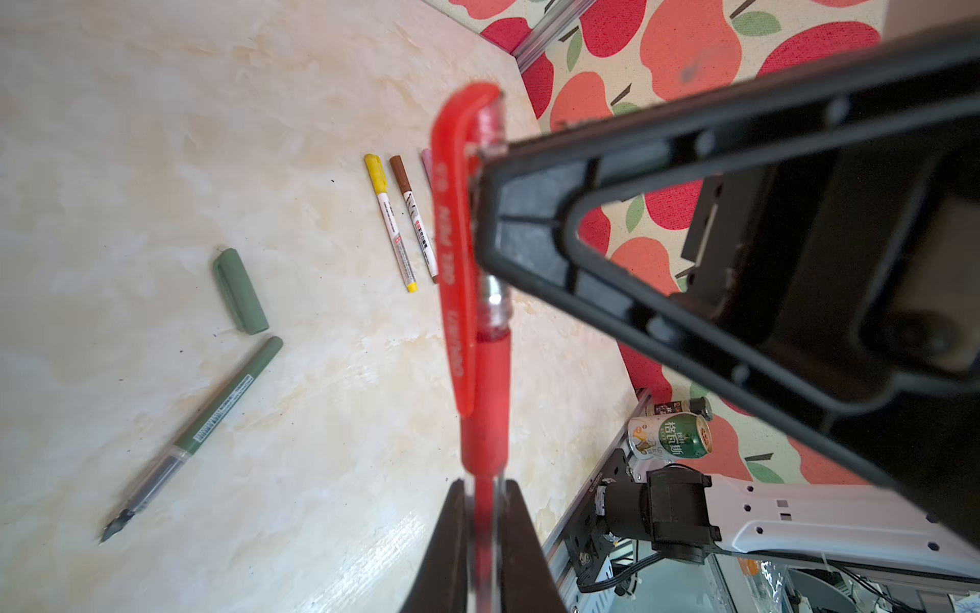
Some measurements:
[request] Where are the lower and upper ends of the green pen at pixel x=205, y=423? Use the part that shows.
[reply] x=101, y=542 and x=279, y=338
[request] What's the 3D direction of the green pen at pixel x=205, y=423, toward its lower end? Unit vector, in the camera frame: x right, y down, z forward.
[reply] x=-0.31, y=0.70, z=-0.64
